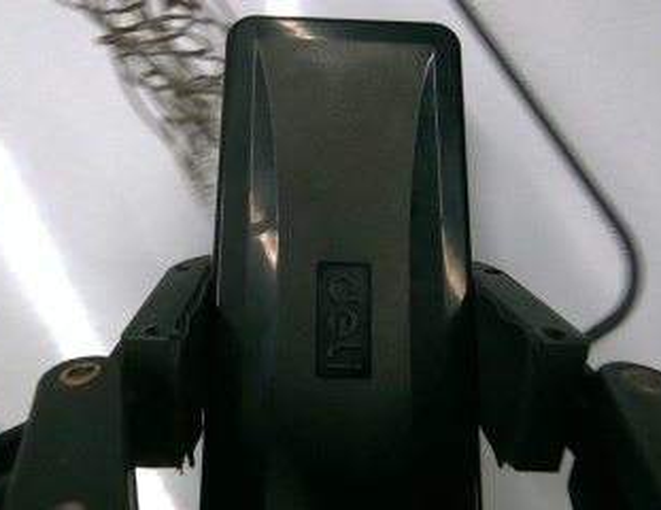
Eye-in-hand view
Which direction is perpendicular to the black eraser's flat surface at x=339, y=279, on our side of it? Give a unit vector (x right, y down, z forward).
x=0.10, y=-0.18, z=-0.98
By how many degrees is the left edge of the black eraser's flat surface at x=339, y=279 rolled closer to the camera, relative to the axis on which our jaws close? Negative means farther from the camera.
0
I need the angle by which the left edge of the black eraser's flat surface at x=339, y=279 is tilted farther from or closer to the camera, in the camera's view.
7° closer.
